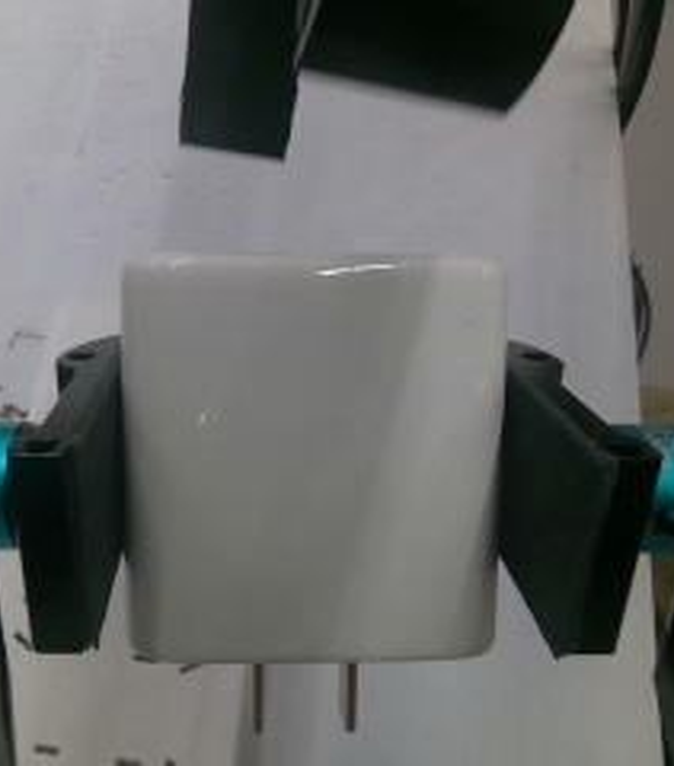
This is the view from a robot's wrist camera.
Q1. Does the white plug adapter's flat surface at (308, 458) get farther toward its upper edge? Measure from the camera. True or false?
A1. false

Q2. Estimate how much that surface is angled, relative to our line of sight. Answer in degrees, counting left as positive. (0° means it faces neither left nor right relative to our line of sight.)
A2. -7

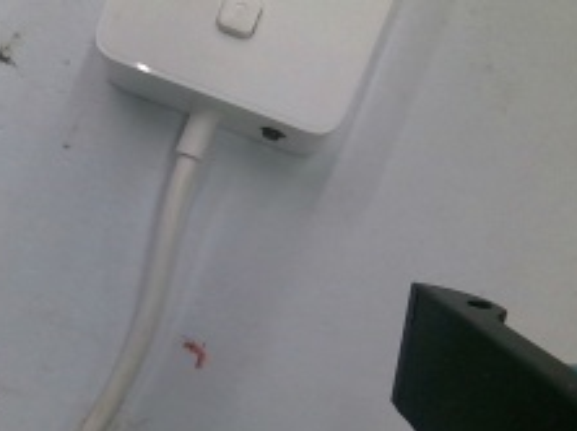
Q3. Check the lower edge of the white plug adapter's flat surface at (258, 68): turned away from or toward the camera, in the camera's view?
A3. toward

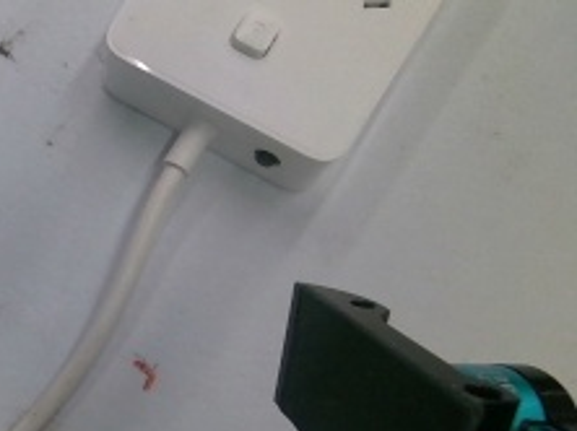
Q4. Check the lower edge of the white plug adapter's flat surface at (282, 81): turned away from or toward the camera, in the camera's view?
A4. toward

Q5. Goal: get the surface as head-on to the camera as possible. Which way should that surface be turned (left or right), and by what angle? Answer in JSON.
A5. {"turn": "left", "degrees": 17}

